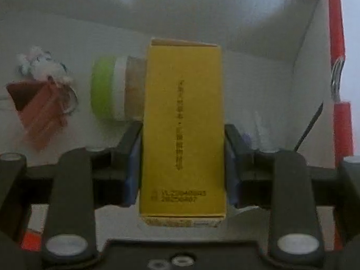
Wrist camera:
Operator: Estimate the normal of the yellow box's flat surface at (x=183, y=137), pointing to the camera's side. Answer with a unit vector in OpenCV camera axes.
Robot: [-0.02, -0.35, -0.94]
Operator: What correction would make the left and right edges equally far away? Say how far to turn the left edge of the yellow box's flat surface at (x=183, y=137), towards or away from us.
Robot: turn it towards us by 1 degree
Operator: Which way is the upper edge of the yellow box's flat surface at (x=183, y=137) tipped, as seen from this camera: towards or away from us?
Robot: away
